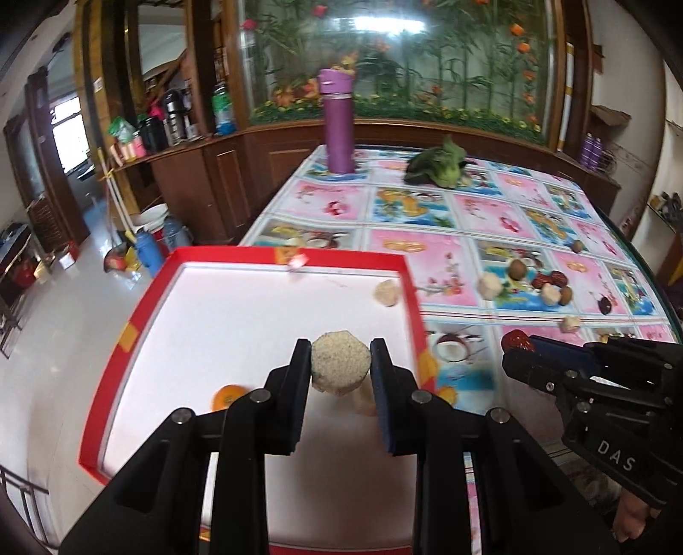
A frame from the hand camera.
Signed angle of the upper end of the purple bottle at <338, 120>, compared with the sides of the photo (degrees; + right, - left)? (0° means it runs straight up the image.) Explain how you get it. Ends: upper <335, 68>; lower <342, 173>
Result: -4
